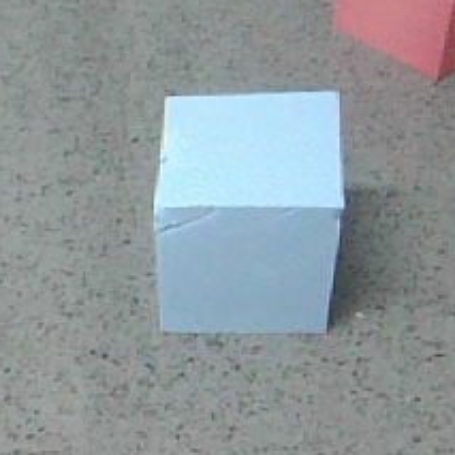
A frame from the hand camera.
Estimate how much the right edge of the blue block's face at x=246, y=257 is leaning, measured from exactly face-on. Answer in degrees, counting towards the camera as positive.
1
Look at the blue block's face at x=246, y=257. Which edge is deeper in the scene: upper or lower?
lower
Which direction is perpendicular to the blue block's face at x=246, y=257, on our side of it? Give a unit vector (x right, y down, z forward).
(-0.02, 0.66, -0.75)
